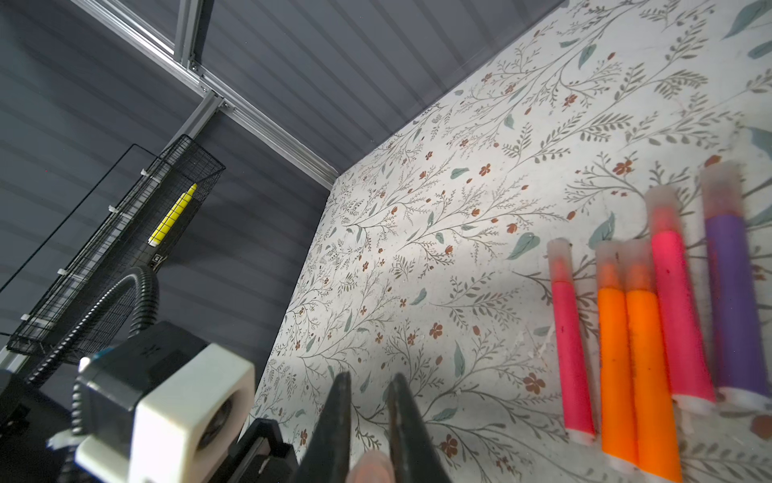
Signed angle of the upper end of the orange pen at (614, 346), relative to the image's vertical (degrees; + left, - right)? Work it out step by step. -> Ends: upper (607, 241); lower (622, 472)
Result: 4
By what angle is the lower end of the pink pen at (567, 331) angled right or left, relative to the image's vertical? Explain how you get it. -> Ends: lower (581, 443); upper (556, 238)
Result: right by 7 degrees
